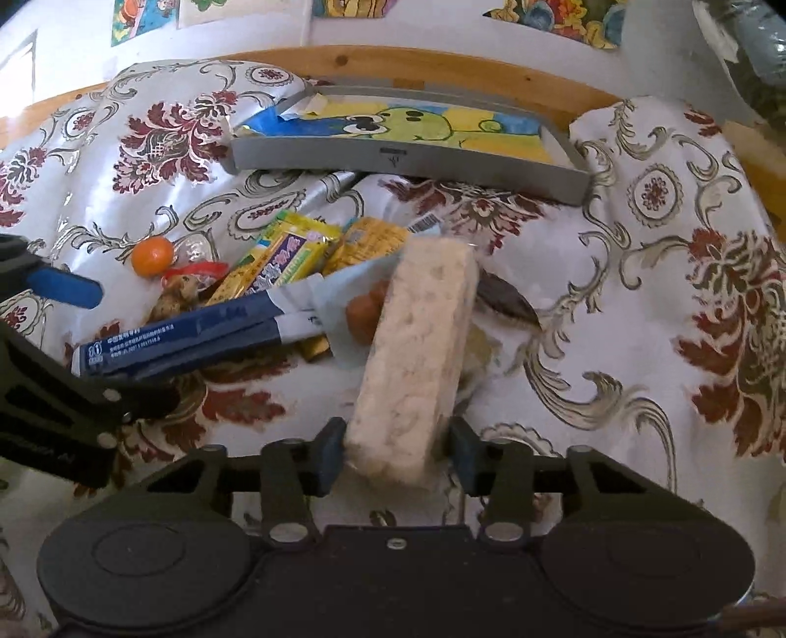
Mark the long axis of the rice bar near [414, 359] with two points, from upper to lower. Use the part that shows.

[448, 237] and [379, 480]

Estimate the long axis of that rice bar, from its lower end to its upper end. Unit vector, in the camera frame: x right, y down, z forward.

[0.28, -0.83, 0.49]

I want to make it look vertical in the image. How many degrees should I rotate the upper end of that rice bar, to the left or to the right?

Turn it left by 16°

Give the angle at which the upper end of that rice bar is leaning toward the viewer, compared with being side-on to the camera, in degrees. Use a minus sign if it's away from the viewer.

-28

